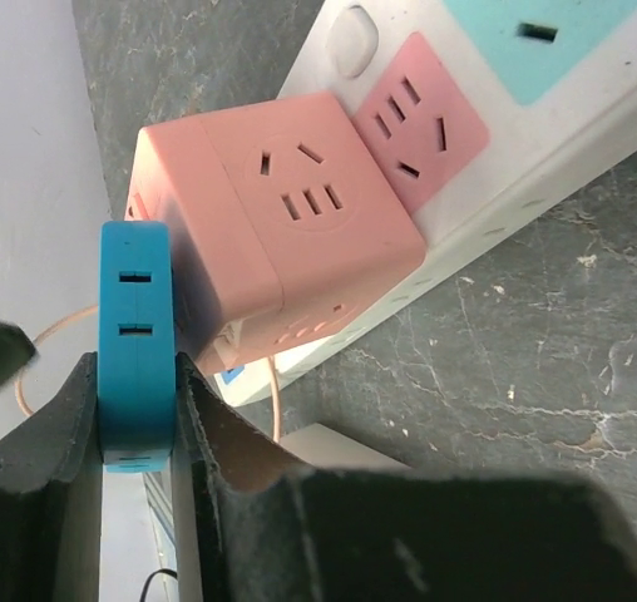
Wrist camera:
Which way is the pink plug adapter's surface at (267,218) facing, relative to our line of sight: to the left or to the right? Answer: to the right
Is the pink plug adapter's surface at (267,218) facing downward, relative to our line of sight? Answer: no
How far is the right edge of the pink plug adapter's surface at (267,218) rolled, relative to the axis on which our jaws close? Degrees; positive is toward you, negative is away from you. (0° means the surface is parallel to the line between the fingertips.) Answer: -8
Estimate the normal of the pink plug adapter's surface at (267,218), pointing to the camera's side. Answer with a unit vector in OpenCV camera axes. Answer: (0.41, -0.36, -0.83)
